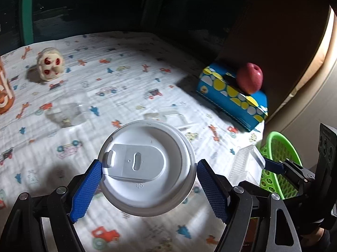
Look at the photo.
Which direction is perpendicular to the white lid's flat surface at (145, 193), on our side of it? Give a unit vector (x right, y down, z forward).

(0.07, -0.40, -0.91)

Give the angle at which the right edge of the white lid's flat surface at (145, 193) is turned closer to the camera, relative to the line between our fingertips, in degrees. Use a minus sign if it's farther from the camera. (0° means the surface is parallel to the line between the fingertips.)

4

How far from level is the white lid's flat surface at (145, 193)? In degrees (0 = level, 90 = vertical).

21 degrees

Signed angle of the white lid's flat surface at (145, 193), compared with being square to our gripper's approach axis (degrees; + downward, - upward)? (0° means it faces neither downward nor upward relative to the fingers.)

-40

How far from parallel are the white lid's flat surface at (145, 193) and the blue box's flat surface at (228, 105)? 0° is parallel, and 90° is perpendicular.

76 degrees

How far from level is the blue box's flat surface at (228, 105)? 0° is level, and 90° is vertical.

83 degrees

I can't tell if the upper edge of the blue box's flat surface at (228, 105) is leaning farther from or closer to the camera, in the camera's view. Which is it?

closer to the camera

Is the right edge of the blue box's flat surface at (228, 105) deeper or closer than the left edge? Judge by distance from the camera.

closer

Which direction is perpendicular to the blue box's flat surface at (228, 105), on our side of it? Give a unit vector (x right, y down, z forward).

(-0.57, 0.59, -0.57)

